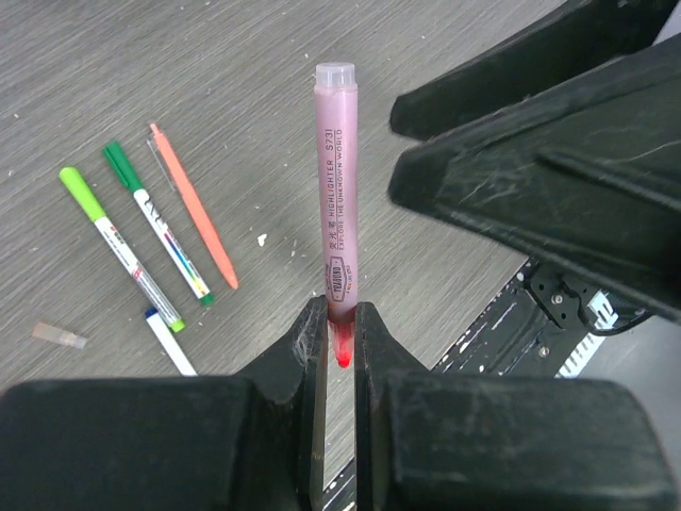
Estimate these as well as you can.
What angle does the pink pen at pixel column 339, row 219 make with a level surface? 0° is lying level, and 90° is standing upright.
33°
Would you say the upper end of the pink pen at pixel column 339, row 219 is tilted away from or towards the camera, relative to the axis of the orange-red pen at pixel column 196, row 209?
towards
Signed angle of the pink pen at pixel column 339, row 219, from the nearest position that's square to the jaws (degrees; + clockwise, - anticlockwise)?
-2
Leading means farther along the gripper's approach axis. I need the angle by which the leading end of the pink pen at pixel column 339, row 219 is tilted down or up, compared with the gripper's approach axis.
up by 71°
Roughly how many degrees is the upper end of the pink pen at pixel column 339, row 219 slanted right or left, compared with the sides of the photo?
left by 2°
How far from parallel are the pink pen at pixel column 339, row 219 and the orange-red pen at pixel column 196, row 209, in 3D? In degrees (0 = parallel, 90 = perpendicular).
36°
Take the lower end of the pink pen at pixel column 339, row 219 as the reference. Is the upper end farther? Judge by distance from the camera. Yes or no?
no
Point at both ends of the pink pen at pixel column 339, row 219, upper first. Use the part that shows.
column 334, row 63 and column 344, row 366
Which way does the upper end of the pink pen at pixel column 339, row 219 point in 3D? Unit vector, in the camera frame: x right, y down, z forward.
[-0.03, -0.86, -0.51]
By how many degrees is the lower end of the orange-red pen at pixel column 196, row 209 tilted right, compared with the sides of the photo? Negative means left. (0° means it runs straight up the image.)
27
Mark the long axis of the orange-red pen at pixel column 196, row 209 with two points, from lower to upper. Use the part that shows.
column 236, row 288 and column 153, row 123
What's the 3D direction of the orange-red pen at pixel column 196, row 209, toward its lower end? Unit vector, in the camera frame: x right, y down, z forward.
[0.44, 0.90, 0.06]
